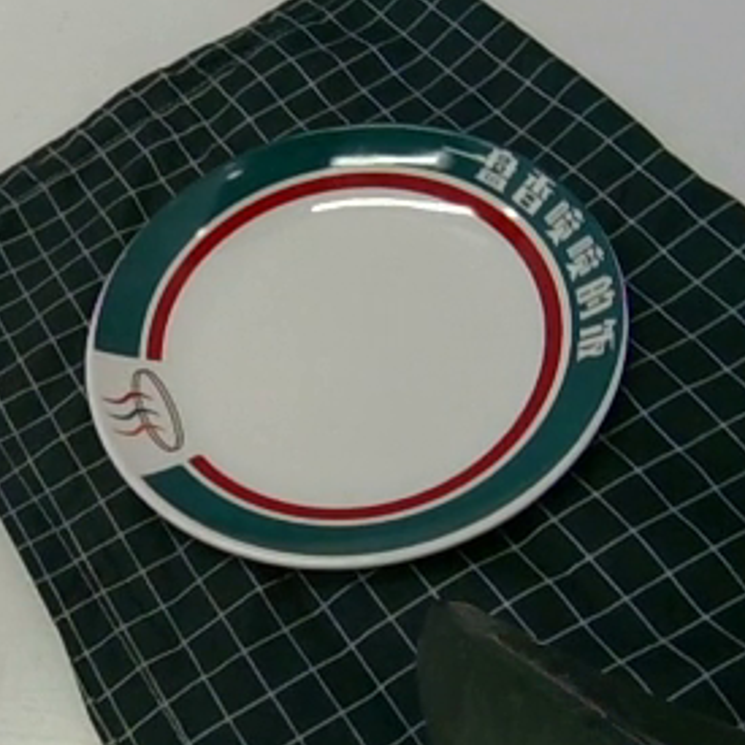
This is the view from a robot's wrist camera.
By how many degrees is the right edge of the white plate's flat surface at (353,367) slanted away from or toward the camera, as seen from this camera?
toward the camera by 7 deg
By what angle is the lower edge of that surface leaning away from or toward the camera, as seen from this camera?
toward the camera by 32 deg
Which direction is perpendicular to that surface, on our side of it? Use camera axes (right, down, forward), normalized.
(-0.08, -0.53, -0.85)
